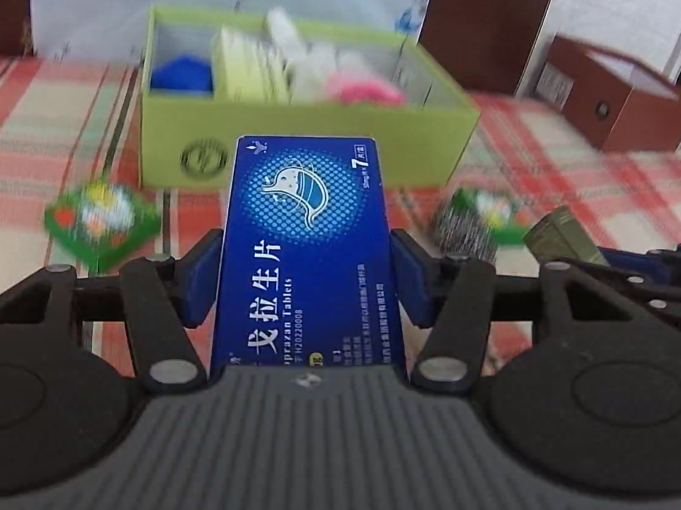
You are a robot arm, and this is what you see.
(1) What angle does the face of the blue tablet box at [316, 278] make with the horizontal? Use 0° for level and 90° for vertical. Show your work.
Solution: Normal (right, down, forward): (0.11, -0.46, -0.88)
Up: (0.26, -0.65, -0.72)
Result: 16°
